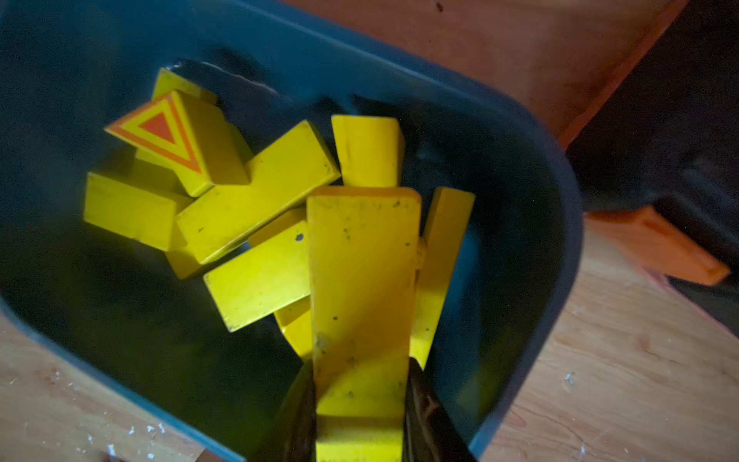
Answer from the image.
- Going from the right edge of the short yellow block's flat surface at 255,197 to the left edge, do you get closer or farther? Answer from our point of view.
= farther
